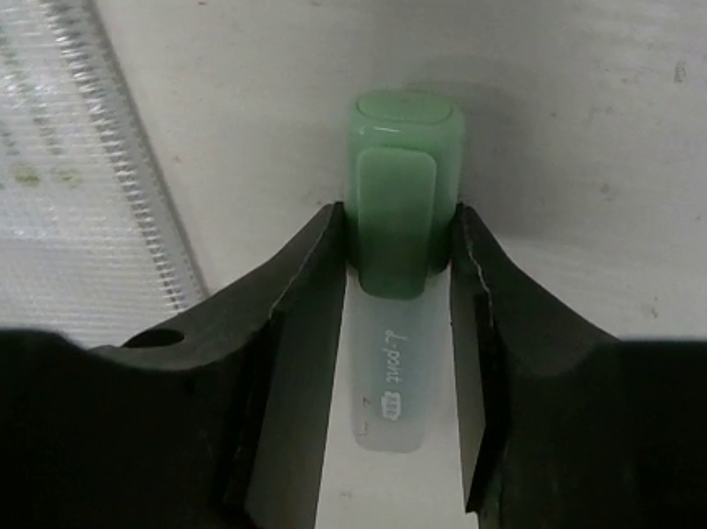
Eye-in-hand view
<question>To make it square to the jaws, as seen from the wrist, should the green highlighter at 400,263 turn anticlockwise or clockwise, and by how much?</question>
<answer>Turn it anticlockwise by 3 degrees</answer>
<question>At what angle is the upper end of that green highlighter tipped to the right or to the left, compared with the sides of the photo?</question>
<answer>Right by 3 degrees</answer>
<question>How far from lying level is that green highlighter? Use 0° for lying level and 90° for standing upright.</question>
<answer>1 degree</answer>
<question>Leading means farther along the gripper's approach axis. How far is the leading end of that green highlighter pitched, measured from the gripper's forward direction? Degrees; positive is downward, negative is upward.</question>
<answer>-73</answer>
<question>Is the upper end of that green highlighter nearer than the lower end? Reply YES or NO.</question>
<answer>YES</answer>
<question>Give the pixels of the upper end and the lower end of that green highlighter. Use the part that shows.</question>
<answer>410,92 and 390,450</answer>
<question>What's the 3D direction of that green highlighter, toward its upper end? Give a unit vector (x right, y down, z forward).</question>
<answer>(-0.01, -0.71, -0.70)</answer>
